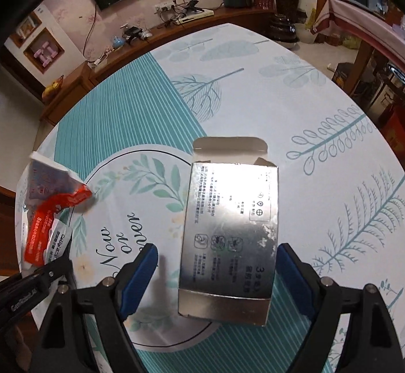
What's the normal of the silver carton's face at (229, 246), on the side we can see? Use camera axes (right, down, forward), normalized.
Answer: (-0.21, -0.27, -0.94)
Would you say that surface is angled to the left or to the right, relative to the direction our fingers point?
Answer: To the left
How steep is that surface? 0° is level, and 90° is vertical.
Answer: 2°
